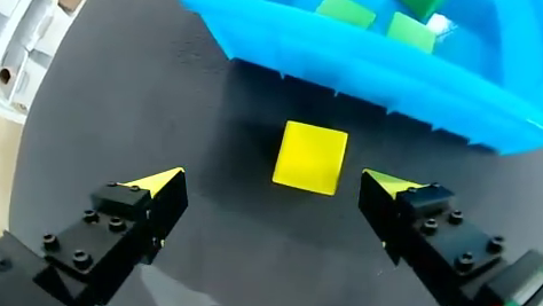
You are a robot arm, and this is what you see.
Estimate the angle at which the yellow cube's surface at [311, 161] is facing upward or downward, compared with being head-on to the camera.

Down by 2 degrees.

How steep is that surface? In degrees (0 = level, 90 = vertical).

4 degrees.

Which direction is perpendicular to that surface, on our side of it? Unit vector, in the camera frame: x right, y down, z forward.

x=-0.14, y=0.01, z=-0.99

